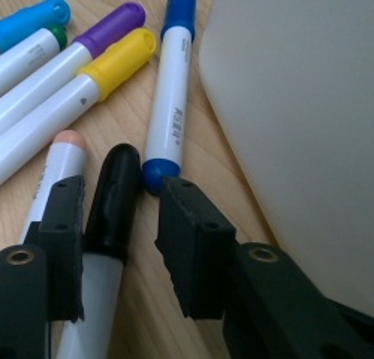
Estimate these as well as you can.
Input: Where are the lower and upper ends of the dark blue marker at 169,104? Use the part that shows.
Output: 158,195 and 182,0
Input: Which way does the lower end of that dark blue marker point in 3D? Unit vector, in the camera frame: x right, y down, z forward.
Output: [-0.07, 0.86, -0.50]
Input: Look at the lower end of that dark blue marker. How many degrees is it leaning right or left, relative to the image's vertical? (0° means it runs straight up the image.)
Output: Left by 7°
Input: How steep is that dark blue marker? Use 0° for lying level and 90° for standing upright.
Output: 1°
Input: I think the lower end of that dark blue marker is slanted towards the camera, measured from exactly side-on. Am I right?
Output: Yep
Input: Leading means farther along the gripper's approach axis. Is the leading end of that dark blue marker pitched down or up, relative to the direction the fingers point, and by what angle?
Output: Up by 44°
